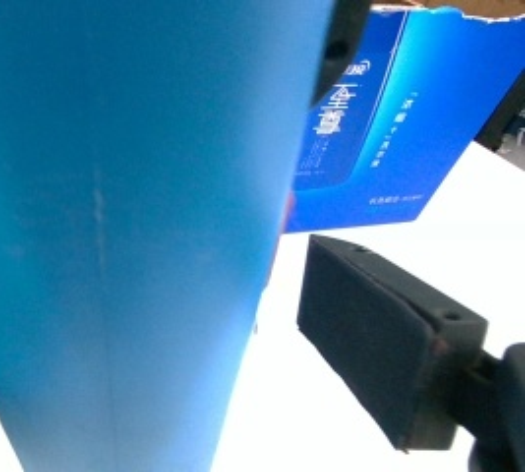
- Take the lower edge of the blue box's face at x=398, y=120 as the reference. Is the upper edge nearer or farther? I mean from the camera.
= nearer
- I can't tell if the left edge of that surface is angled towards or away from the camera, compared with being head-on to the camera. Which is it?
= towards the camera
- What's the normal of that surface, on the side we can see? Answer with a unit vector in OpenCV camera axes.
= [0.40, 0.68, -0.61]
